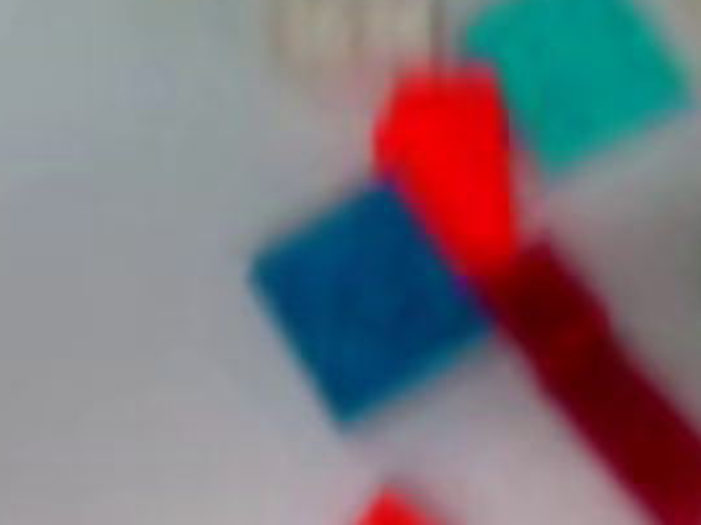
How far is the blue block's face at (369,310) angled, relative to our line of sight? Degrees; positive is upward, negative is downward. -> 9
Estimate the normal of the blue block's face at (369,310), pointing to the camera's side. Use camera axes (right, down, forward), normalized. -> (-0.07, -0.19, -0.98)
